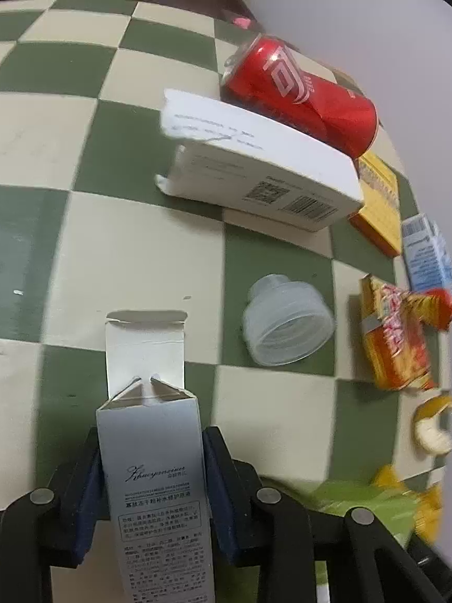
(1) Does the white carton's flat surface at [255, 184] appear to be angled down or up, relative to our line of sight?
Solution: down
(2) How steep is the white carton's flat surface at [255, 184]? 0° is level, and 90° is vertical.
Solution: 89 degrees
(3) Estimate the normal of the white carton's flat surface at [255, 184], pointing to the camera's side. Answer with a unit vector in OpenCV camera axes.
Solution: [-0.02, 0.97, -0.26]
